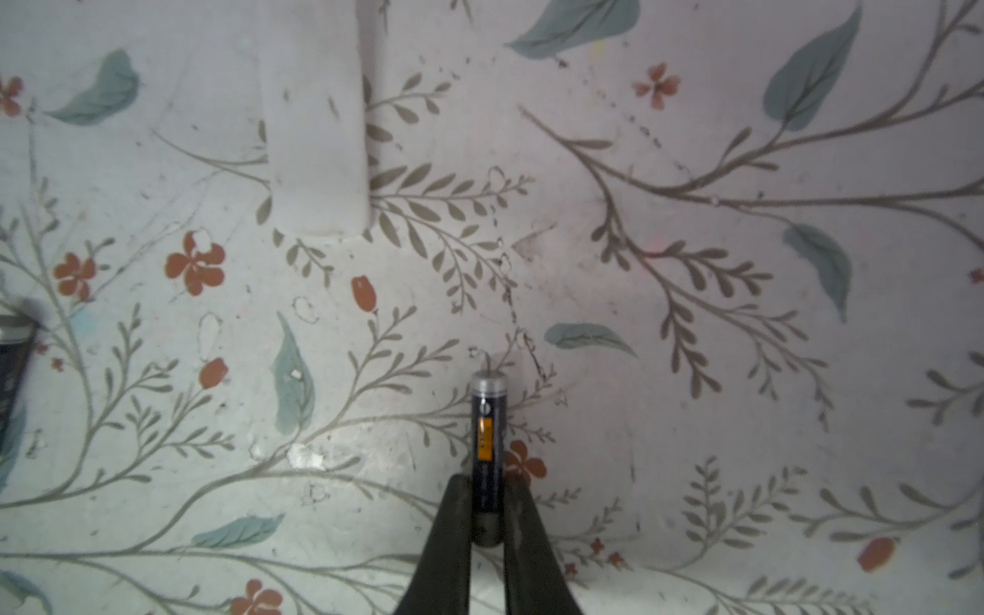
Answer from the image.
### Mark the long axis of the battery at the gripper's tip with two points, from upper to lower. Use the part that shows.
(488, 369) and (487, 546)

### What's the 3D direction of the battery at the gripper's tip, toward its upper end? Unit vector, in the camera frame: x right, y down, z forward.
[0.01, -1.00, -0.03]

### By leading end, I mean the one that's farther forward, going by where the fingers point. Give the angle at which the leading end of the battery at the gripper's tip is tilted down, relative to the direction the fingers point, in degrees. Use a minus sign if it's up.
-63

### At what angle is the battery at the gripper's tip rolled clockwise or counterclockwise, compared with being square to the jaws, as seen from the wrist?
Clockwise by 1°

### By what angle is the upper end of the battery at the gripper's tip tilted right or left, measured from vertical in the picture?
0°

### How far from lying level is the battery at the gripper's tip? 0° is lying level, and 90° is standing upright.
4°

